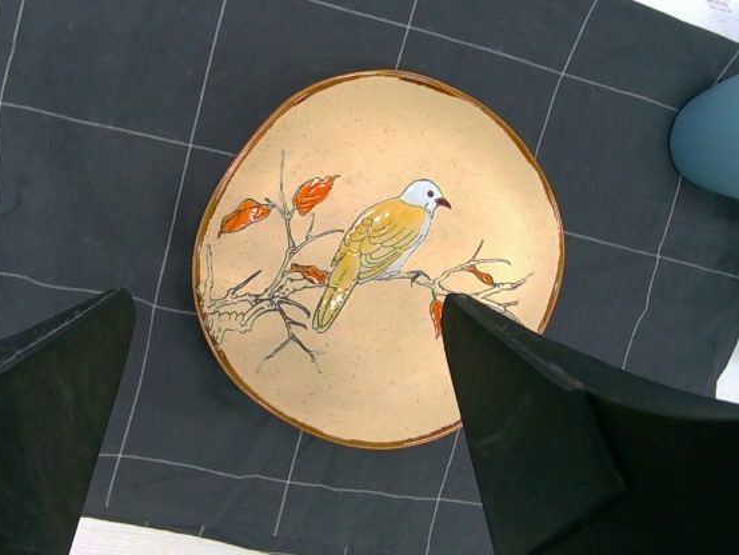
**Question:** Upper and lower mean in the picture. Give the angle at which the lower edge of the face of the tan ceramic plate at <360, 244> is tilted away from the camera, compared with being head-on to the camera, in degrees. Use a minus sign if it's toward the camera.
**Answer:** 6

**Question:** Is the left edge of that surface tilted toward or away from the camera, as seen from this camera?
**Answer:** Toward the camera.

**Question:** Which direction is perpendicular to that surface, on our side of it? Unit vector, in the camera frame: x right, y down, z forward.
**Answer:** x=0.24, y=0.16, z=-0.96

